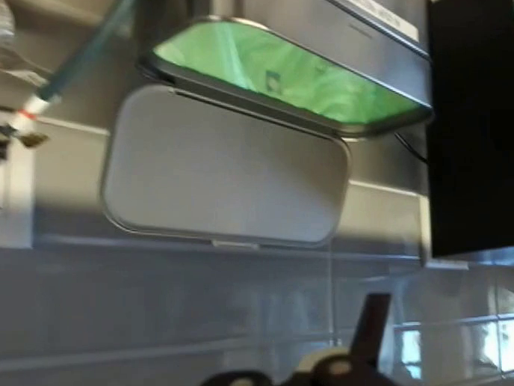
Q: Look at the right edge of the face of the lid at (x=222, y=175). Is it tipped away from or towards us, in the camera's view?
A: Away.
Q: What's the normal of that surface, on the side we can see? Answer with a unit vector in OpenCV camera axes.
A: [0.58, 0.14, -0.80]
